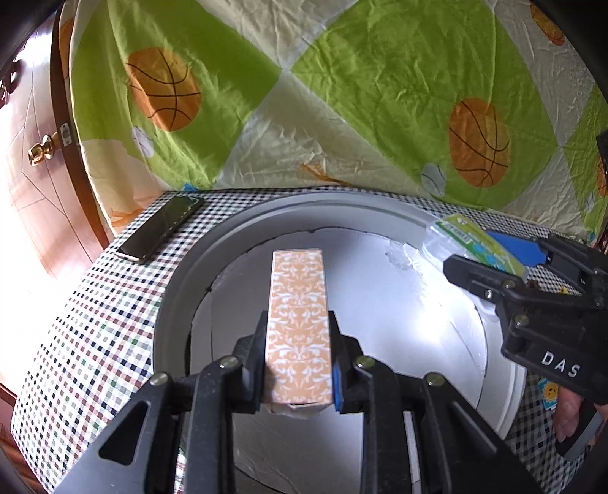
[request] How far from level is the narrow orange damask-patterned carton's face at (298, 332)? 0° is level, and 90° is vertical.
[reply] 5°
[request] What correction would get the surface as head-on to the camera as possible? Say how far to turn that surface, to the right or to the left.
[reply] Turn it to the right by 4°
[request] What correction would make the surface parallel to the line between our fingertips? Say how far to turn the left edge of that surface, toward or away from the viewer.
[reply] Turn it toward the viewer by 5°
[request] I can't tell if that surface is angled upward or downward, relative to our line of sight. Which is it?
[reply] Upward
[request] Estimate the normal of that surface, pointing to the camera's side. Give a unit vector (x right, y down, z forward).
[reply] x=-0.05, y=-0.72, z=-0.69
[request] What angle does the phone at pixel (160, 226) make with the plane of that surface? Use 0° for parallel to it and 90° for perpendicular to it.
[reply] 4°
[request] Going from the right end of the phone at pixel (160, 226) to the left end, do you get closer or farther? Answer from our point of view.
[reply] Closer
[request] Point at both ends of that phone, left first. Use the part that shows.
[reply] (124, 264) and (199, 191)
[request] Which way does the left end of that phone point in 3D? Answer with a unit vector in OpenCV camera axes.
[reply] x=-0.27, y=0.63, z=-0.73
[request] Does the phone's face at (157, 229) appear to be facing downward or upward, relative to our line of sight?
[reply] Upward
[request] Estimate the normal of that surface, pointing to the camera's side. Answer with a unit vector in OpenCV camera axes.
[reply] x=0.00, y=-0.76, z=-0.65
